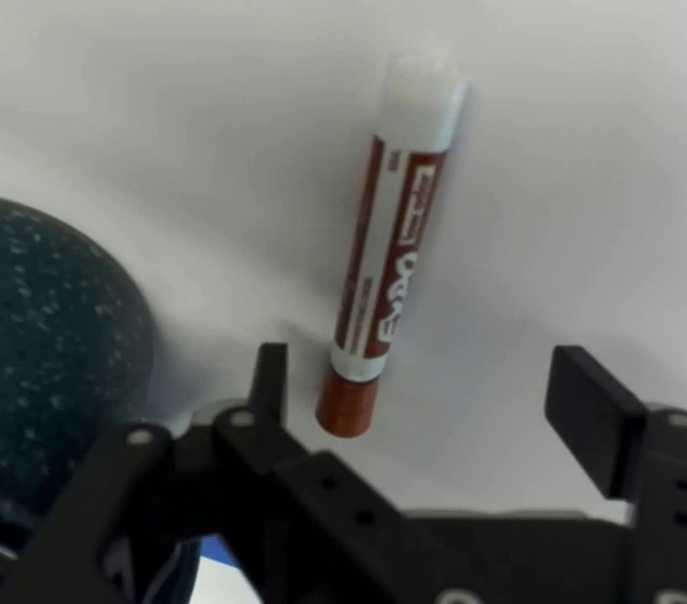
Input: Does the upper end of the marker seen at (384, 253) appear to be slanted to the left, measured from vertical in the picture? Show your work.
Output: Ends: upper (435, 57); lower (337, 435)
Result: No.
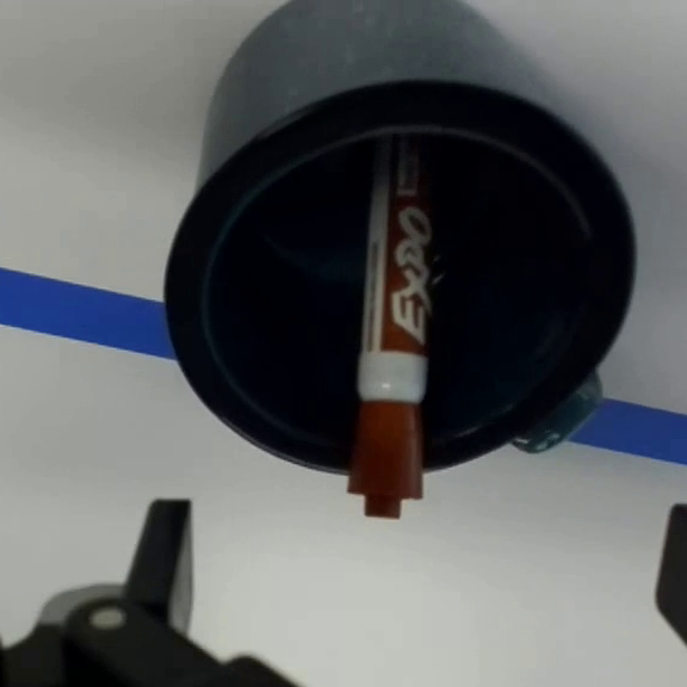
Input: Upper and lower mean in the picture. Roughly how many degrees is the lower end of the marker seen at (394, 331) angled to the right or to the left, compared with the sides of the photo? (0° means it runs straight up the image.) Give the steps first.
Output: Ends: lower (380, 517); upper (409, 135)
Result: 4 degrees to the left.
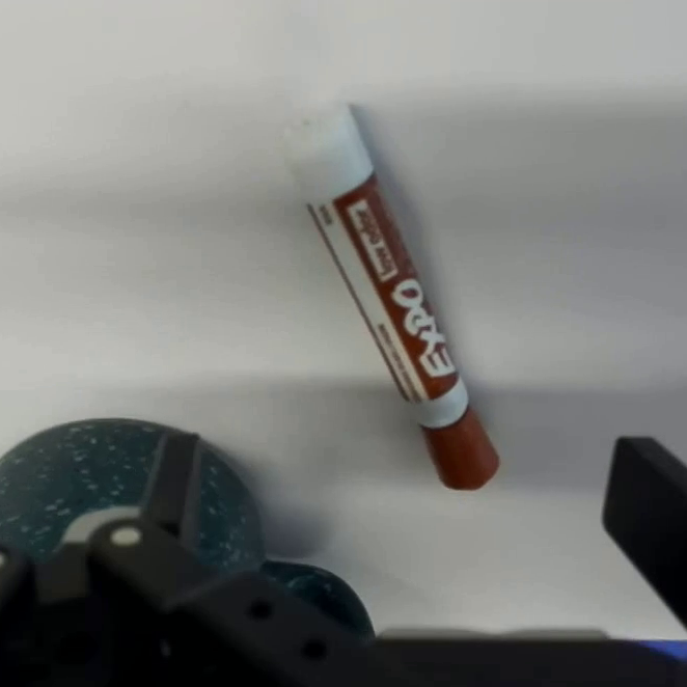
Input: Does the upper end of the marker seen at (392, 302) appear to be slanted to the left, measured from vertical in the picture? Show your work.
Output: Ends: upper (306, 115); lower (478, 487)
Result: Yes.
